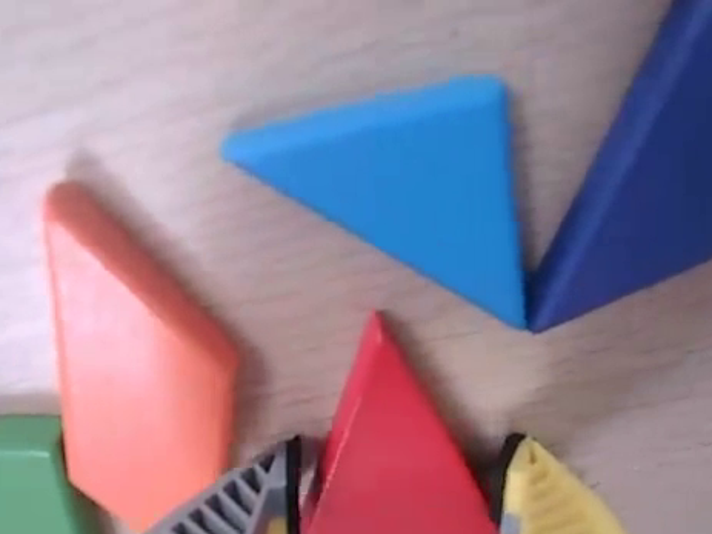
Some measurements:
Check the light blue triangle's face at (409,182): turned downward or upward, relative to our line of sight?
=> down
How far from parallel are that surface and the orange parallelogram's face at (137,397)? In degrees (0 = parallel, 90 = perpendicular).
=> 1°
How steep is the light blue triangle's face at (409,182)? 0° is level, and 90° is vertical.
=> 1°
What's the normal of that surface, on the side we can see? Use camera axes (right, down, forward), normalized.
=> [0.06, 0.47, -0.88]
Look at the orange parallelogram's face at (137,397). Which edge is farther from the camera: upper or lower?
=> lower
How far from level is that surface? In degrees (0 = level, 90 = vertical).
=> 2°
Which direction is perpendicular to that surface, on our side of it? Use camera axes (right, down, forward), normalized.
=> [0.04, 0.46, -0.88]
